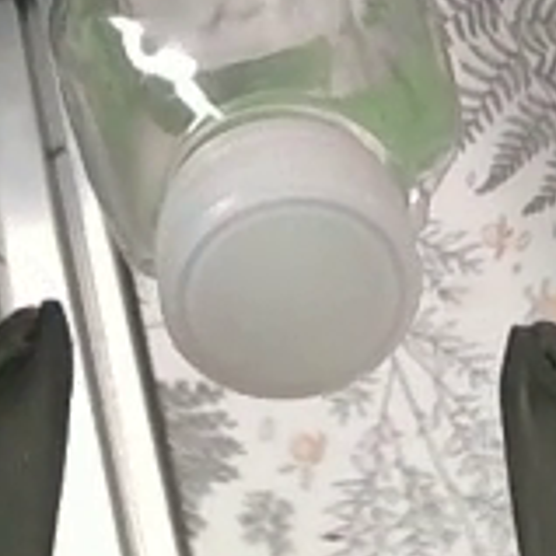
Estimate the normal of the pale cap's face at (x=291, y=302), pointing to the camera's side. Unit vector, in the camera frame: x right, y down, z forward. (0.08, 0.48, -0.87)
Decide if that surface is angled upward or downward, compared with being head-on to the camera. downward
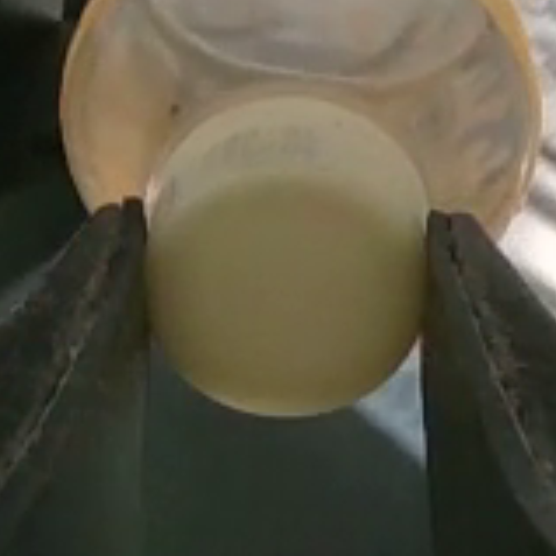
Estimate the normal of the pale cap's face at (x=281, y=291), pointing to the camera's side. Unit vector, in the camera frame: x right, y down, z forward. (0.02, 0.37, -0.93)
